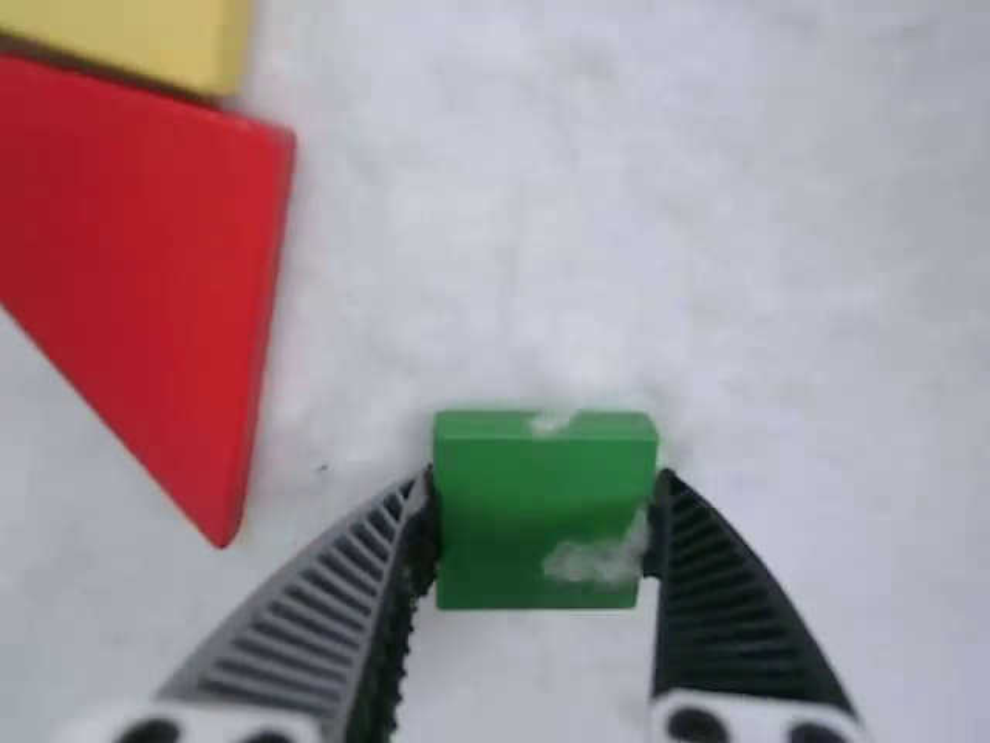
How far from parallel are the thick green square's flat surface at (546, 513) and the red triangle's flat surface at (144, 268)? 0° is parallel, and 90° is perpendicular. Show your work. Normal (right, down, forward): (-0.03, 0.42, -0.90)
Other normal: (-0.01, 0.40, -0.92)
Result: 2°
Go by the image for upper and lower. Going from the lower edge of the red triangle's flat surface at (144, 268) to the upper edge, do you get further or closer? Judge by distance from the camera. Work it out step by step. Normal (right, down, forward): (-0.01, 0.40, -0.92)
Result: closer
